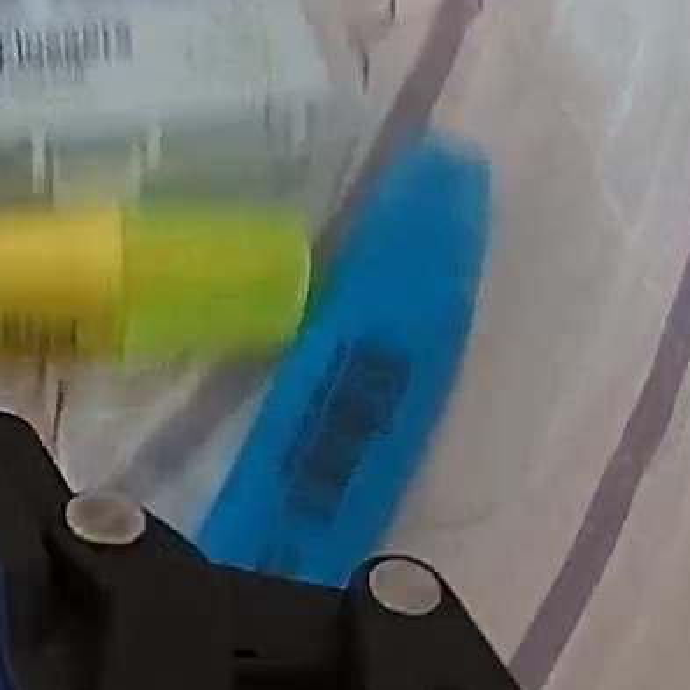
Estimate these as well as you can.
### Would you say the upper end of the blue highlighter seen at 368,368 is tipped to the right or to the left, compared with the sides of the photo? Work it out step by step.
Ends: upper 449,141; lower 262,585
Result: right

